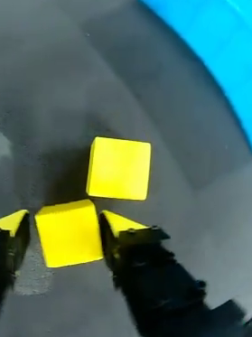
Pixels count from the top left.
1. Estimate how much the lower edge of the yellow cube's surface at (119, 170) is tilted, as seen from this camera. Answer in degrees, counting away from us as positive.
-1
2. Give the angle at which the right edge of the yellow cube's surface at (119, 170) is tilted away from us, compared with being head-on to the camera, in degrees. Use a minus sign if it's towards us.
14
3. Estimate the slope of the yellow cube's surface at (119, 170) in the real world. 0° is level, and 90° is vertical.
2°.
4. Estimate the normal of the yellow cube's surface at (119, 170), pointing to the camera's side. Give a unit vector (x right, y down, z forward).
(0.28, -0.03, -0.96)
